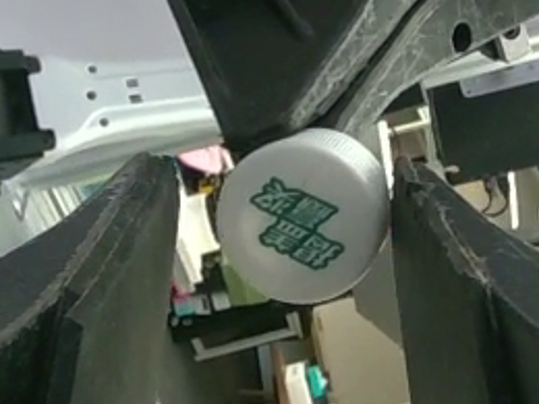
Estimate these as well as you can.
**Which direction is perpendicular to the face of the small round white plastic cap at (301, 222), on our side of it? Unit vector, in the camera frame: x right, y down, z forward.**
(-0.24, 0.32, -0.92)

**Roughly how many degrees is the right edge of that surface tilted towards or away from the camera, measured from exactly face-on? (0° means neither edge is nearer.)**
towards the camera by 12 degrees

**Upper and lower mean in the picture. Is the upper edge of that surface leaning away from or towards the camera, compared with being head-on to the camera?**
towards the camera

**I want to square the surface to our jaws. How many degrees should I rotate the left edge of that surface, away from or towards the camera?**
turn it towards the camera by 12 degrees

